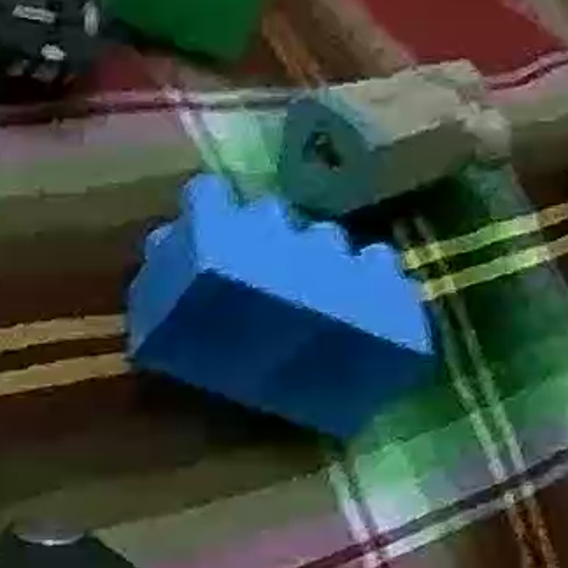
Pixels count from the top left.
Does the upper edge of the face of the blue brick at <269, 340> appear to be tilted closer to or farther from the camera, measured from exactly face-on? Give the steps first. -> Normal (right, down, forward): (0.13, 0.71, -0.69)
Result: Closer.
